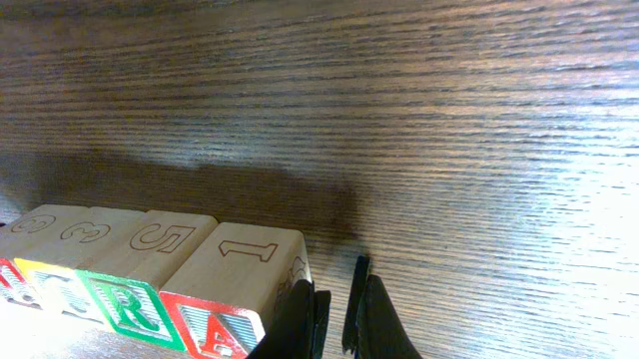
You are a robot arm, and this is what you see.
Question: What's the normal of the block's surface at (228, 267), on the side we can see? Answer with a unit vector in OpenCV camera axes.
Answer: [-0.10, -0.86, -0.51]

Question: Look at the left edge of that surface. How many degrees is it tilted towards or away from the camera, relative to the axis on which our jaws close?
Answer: 6° away

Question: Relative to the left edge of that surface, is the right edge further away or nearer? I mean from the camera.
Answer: nearer

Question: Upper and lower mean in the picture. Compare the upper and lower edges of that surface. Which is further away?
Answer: upper

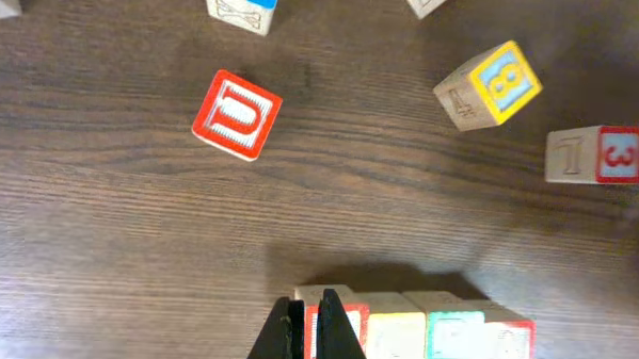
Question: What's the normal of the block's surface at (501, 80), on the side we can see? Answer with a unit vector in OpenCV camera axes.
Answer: [0.24, 0.03, -0.97]

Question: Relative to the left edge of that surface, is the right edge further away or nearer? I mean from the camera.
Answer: further away

